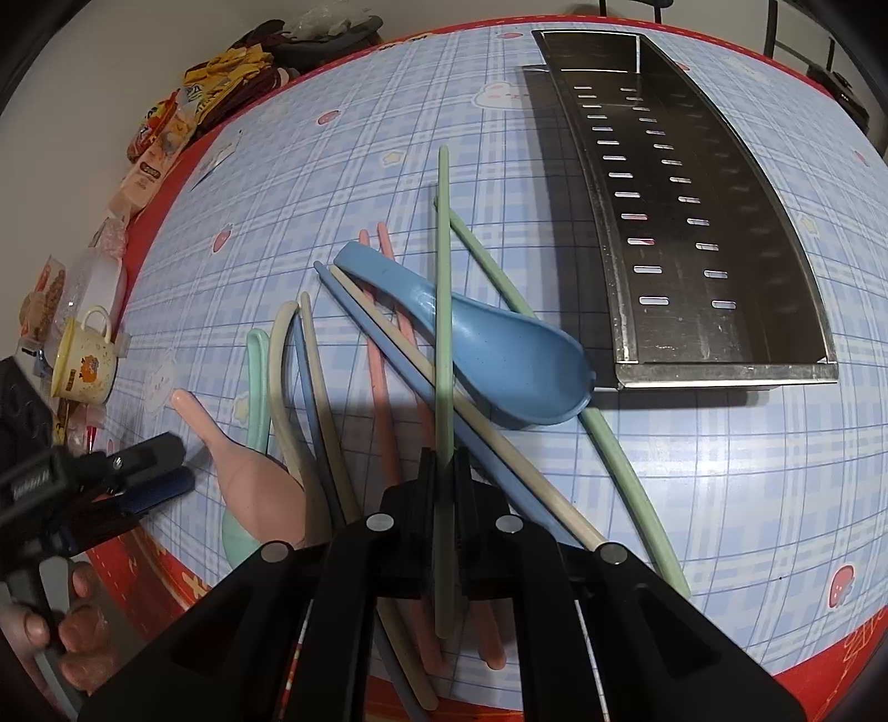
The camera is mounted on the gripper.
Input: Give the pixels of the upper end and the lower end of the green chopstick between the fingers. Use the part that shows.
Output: (442, 145) and (445, 638)
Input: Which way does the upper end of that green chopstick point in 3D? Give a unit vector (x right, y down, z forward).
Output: (0.00, -0.94, 0.34)
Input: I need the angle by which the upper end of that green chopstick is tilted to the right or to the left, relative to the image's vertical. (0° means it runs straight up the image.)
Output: 0 degrees
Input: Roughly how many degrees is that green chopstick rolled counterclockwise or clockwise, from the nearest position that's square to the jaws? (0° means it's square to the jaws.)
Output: 0 degrees
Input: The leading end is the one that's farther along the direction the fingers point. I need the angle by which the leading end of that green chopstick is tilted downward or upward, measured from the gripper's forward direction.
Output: 57 degrees up
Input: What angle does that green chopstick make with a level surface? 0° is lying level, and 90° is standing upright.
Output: 2 degrees
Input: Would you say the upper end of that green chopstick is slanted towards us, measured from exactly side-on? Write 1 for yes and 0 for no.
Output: 0
